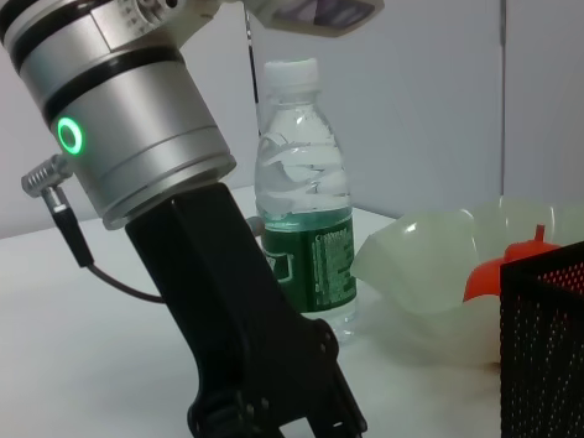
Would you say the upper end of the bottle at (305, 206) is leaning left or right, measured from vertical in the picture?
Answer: left
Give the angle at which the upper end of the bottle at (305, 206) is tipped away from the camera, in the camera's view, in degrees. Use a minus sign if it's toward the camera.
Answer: -8
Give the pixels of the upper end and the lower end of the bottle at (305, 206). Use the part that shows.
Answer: (282, 60) and (327, 344)
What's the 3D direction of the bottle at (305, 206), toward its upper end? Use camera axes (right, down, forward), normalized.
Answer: x=-0.16, y=-0.98, z=-0.14
